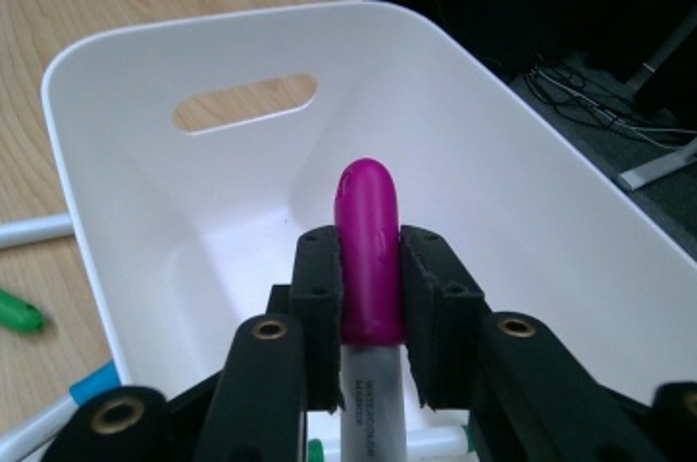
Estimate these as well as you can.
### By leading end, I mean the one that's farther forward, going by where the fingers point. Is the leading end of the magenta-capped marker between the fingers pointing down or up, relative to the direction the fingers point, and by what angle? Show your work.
Ends: upper <367, 158>; lower <375, 345>
Axis, lower to upper (right, down, forward): [-0.02, -0.92, 0.39]
Fingers: [-0.04, -0.31, 0.95]
Result: Up by 49°

